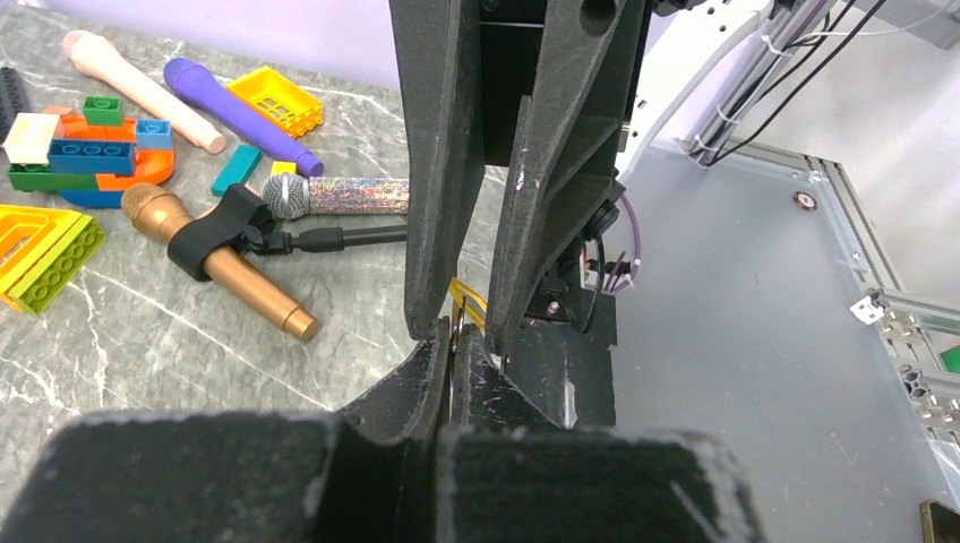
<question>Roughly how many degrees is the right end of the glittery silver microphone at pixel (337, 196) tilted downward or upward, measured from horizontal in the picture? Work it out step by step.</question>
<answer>Ends: right (408, 195); left (262, 197)
Result: 1° up</answer>
